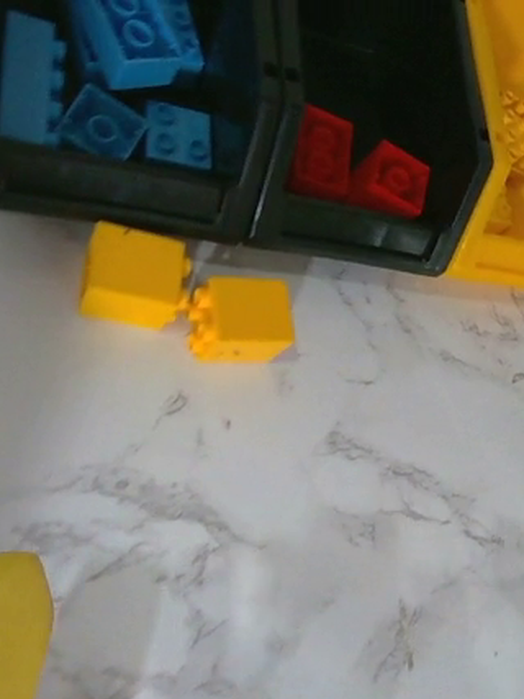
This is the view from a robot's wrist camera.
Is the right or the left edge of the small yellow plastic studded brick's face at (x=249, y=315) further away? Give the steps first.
Normal (right, down, forward): (0.38, -0.30, -0.87)
Result: right

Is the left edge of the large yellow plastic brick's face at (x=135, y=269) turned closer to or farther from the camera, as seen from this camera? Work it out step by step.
Normal (right, down, forward): (0.38, -0.29, -0.88)
Result: closer

